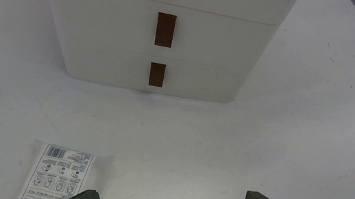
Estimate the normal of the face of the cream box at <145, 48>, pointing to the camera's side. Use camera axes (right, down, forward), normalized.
[-0.04, 0.79, -0.61]
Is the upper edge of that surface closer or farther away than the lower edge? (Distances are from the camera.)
closer
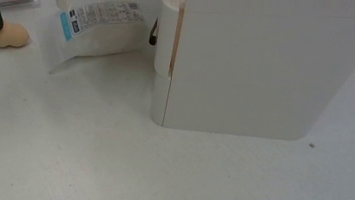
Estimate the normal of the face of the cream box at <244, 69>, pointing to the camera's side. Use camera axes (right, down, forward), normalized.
[-0.02, 0.67, -0.74]
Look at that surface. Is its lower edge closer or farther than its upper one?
farther
